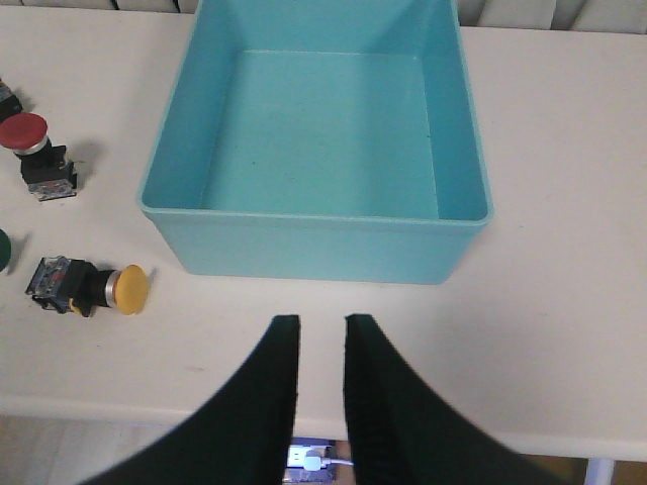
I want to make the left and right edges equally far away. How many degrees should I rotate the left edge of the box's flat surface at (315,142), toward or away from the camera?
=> 0 deg
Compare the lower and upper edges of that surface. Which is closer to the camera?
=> lower
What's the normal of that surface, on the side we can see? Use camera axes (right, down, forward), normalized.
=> [0.01, -0.53, -0.85]
